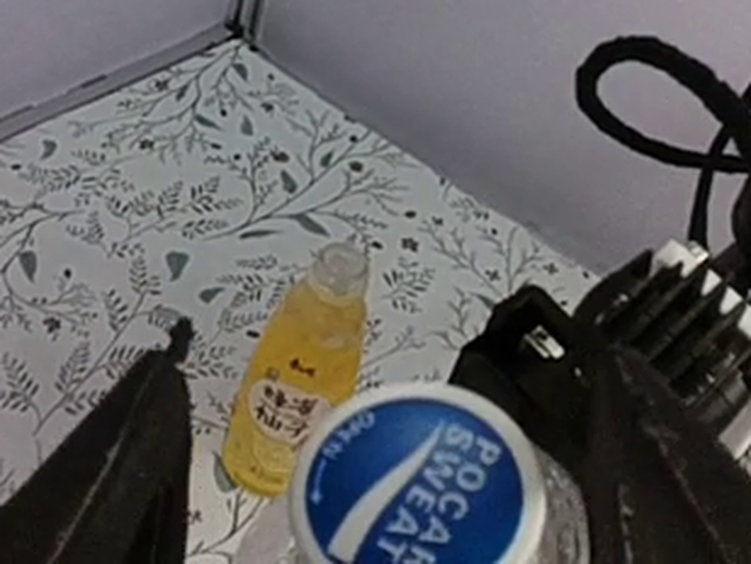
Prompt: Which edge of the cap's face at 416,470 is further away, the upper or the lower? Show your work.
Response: Normal (right, down, forward): x=-0.09, y=-0.43, z=-0.90
Result: upper

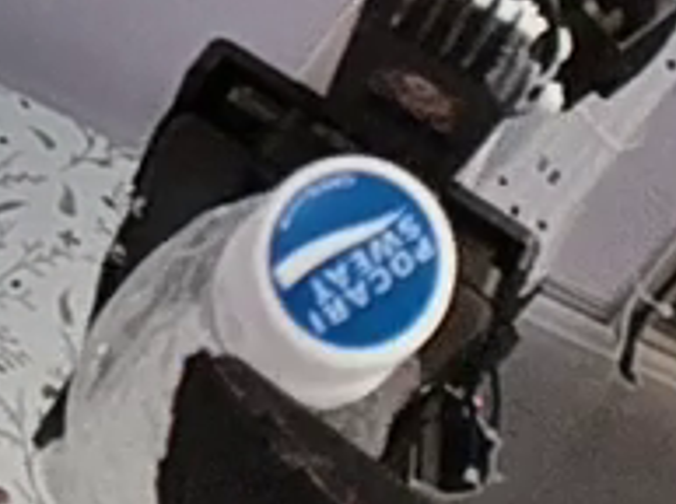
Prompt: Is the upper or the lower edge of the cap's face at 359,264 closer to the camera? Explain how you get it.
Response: Normal (right, down, forward): x=0.20, y=-0.26, z=-0.94
Result: lower

